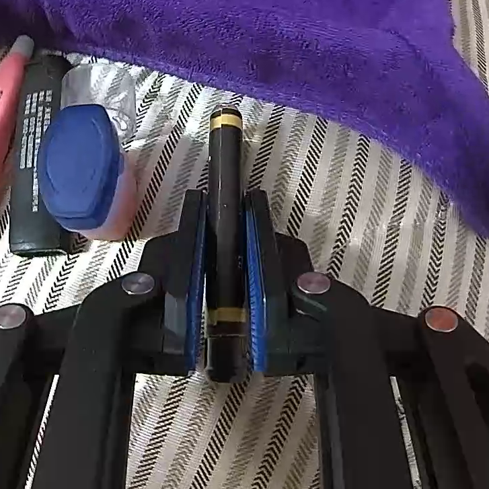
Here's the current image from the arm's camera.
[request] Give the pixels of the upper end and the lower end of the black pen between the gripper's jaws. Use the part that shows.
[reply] [224, 107] and [226, 381]
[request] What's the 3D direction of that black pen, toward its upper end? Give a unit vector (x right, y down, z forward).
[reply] (-0.02, -0.97, 0.23)
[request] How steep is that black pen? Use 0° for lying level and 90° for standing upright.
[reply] 1 degree.
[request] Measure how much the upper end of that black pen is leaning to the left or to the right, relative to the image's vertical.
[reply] 0 degrees.
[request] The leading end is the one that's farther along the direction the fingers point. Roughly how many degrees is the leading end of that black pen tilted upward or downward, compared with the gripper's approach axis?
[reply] Upward by 41 degrees.
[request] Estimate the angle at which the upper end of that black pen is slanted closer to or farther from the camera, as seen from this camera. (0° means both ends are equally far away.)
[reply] Farther from the camera by 15 degrees.
